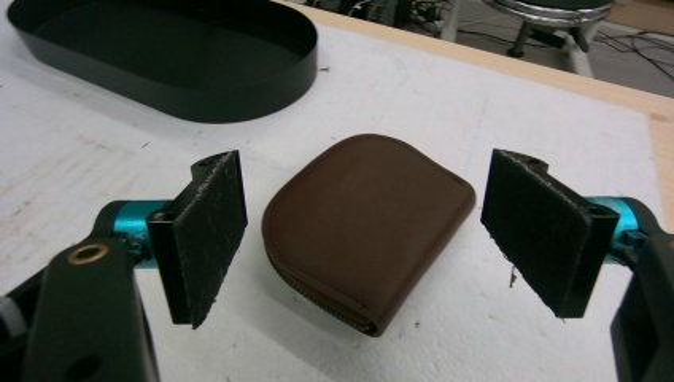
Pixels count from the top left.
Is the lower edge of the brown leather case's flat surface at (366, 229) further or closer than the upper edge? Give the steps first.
Normal (right, down, forward): (0.03, -0.65, -0.76)
Result: closer
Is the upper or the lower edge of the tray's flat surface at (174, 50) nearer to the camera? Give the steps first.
Normal (right, down, forward): (0.03, -0.63, -0.77)
Result: lower
